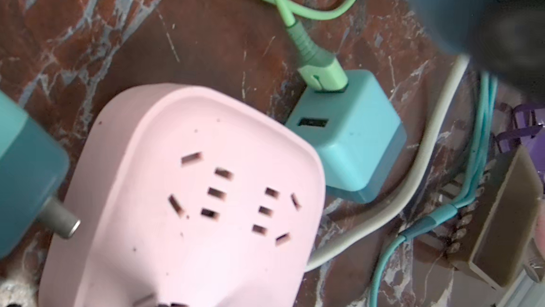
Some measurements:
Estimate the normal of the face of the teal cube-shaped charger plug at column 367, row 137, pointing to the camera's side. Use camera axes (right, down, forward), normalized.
x=0.76, y=0.16, z=-0.63

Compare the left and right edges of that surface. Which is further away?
right

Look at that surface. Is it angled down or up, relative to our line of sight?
down

